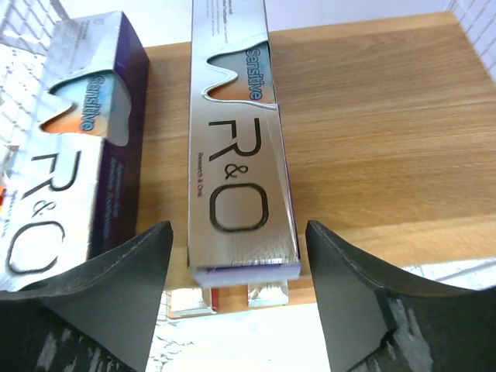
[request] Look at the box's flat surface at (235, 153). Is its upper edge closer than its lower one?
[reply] no
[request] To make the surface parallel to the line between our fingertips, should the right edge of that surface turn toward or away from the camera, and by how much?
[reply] turn it away from the camera by 2°
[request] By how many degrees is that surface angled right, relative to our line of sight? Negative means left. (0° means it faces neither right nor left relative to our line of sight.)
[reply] -6
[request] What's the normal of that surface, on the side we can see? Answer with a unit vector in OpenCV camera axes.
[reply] (-0.05, -0.44, -0.90)
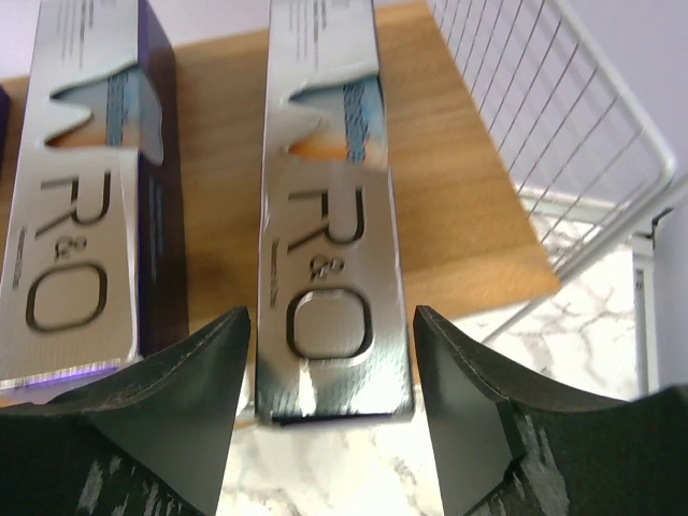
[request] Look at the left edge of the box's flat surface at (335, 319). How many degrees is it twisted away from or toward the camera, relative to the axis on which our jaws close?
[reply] away from the camera by 1°
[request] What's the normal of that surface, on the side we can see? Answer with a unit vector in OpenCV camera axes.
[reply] (-0.02, -0.27, -0.96)
